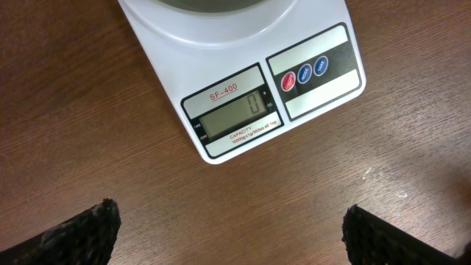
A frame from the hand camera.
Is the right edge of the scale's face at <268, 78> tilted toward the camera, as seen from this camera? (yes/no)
No.

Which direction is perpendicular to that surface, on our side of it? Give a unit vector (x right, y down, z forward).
(0.12, 0.25, -0.96)

